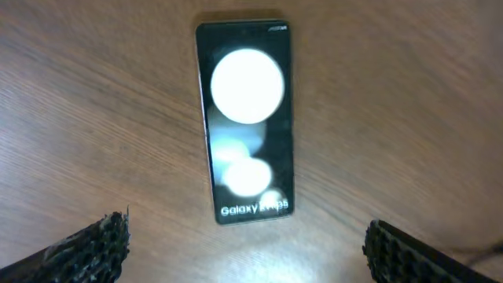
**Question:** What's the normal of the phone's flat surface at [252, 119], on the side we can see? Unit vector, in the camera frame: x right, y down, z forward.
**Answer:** (0.12, 0.26, -0.96)

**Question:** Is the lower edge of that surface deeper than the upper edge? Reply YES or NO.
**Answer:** YES

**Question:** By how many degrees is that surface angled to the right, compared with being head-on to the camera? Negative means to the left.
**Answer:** 7

